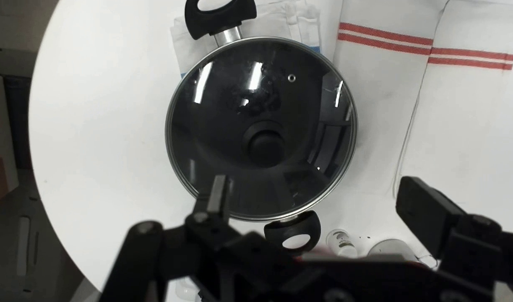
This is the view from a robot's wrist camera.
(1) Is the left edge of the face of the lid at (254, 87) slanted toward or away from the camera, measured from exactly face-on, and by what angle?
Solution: 3 deg away from the camera
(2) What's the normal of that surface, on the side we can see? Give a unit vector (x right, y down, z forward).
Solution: [-0.04, 0.33, -0.94]
